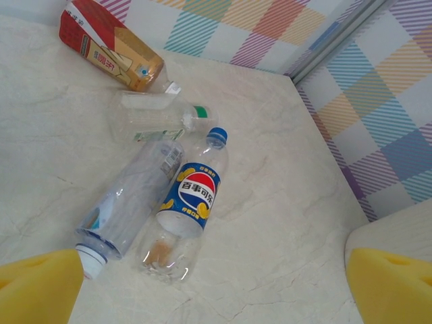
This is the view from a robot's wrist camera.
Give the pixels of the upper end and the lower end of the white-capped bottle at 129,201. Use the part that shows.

172,139 and 80,273

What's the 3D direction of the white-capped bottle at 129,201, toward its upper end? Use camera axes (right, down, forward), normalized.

[0.34, -0.70, 0.63]

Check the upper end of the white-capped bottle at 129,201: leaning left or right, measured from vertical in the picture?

Right

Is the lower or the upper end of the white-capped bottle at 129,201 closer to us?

Lower

